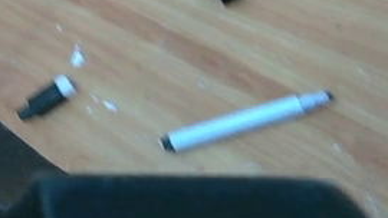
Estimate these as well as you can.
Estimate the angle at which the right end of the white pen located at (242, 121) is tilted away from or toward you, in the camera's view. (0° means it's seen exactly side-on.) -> toward by 2 deg
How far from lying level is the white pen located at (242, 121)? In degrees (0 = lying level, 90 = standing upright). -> 2 deg
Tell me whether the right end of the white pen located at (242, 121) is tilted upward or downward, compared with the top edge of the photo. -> up
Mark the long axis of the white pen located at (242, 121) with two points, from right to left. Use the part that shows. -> (332, 94) and (162, 145)
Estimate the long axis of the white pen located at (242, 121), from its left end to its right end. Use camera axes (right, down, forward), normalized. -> x=0.93, y=-0.36, z=-0.09
